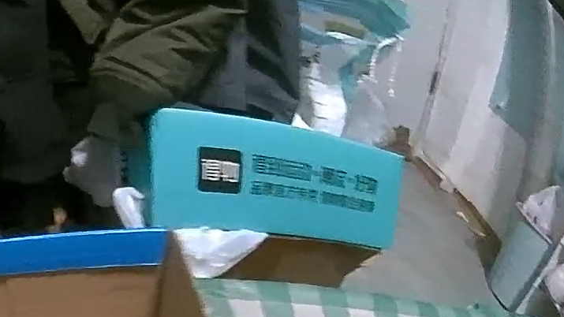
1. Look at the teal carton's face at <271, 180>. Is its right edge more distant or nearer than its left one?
more distant
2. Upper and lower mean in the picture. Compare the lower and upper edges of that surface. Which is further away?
lower
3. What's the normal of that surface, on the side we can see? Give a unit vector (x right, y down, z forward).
(0.49, 0.17, -0.85)
